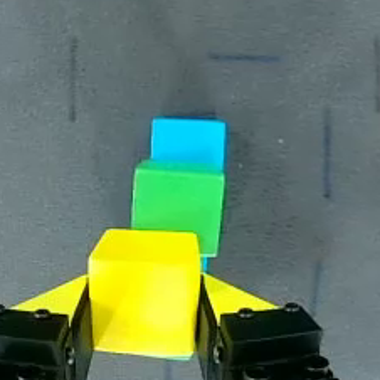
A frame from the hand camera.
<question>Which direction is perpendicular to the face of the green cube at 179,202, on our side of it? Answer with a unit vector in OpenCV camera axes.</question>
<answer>[0.00, 0.17, -0.99]</answer>
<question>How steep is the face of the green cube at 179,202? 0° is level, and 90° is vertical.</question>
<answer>1°.</answer>
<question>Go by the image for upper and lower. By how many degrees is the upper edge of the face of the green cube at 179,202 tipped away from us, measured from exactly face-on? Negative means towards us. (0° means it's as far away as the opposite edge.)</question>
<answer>-12</answer>
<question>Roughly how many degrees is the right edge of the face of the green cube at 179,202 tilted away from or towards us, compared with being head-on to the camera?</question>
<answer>Towards by 2°.</answer>
